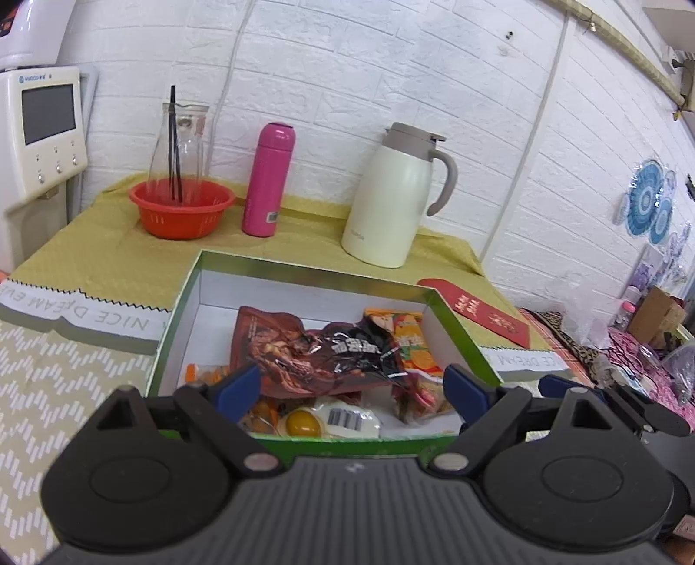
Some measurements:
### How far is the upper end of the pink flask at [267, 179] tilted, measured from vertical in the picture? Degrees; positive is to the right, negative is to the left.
11

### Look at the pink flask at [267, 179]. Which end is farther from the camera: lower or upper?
the lower end

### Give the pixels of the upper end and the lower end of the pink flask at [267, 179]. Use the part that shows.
[280, 122] and [257, 237]

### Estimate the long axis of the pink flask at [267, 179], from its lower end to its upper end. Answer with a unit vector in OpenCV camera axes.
x=0.25, y=-0.87, z=-0.42

